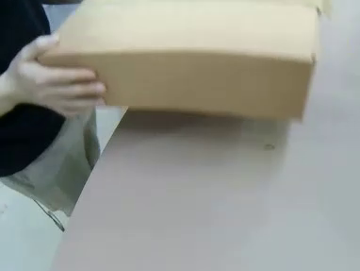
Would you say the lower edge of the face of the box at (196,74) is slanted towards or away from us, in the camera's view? away from us
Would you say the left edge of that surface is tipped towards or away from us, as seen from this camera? away from us
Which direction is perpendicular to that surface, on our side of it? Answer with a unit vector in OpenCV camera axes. [-0.23, 0.74, -0.63]
